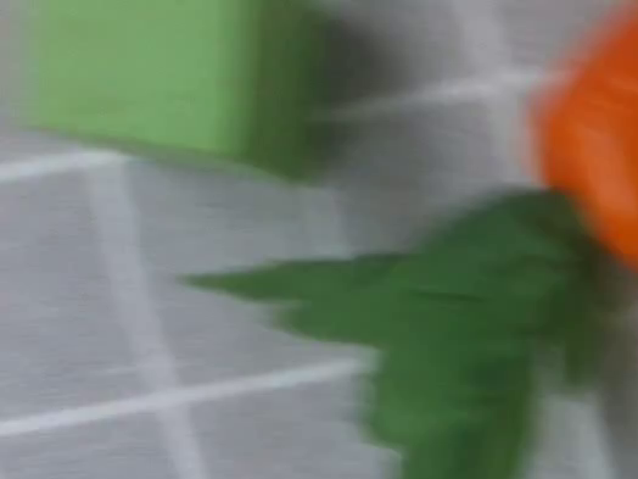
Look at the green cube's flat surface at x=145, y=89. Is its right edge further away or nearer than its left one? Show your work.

Normal (right, down, forward): [-0.32, -0.11, -0.94]
Result: nearer

